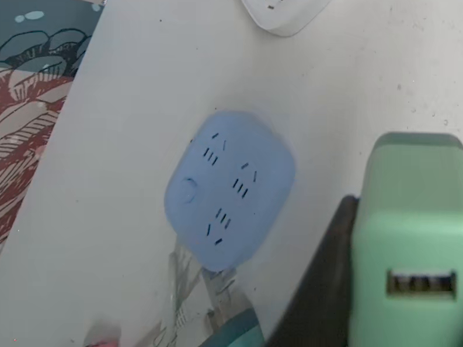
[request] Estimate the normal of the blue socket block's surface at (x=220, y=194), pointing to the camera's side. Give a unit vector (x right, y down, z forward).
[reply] [-0.66, 0.01, -0.75]
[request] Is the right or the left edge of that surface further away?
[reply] left
